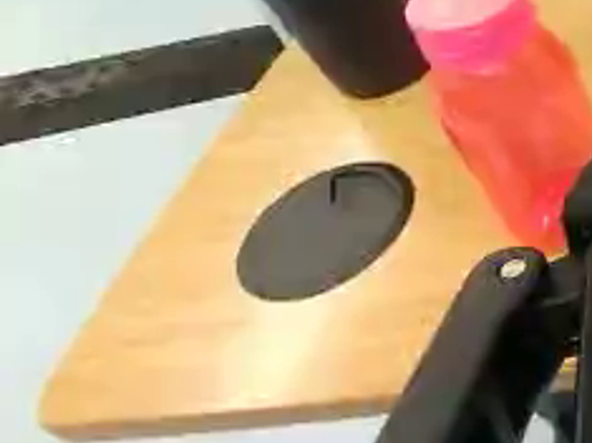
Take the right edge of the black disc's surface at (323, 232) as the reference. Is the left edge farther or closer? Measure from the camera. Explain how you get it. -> Normal (right, down, forward): x=-0.49, y=-0.56, z=-0.67
Result: farther
